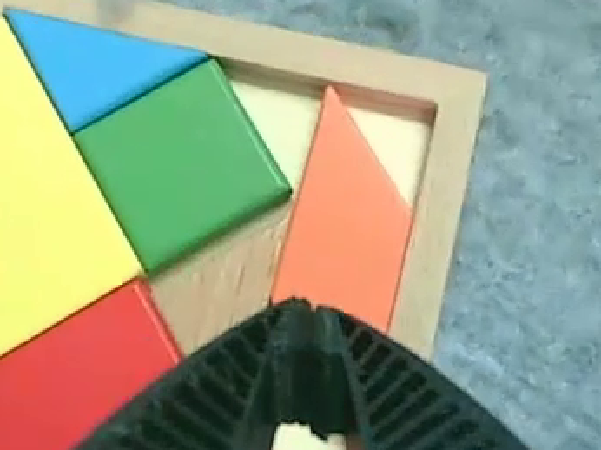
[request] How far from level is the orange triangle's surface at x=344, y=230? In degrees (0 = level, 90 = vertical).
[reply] 2 deg
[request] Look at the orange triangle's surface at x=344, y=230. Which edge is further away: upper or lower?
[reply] upper
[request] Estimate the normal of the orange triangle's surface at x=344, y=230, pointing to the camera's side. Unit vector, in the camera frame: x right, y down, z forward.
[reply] x=-0.03, y=-0.17, z=-0.98
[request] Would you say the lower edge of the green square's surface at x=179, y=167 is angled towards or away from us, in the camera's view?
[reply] towards
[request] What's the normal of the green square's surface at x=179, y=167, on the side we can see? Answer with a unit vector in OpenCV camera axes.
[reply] x=-0.07, y=-0.17, z=-0.98
